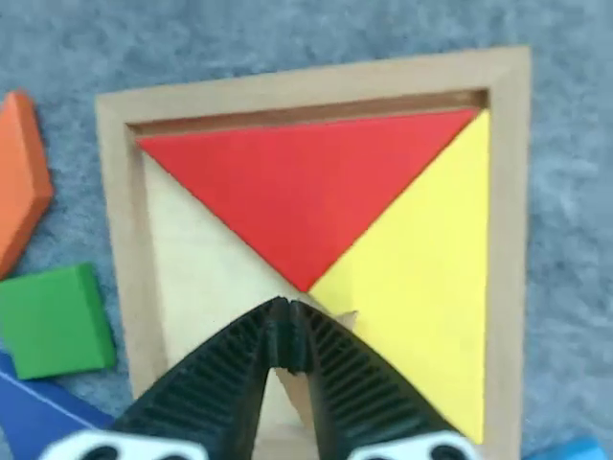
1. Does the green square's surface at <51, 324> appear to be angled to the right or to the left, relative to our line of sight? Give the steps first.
Normal (right, down, forward): x=-0.18, y=0.13, z=-0.98
Result: To the left.
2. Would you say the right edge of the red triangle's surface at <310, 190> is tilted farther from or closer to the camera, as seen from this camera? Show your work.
Normal (right, down, forward): x=-0.22, y=0.13, z=-0.97
Result: Closer to the camera.
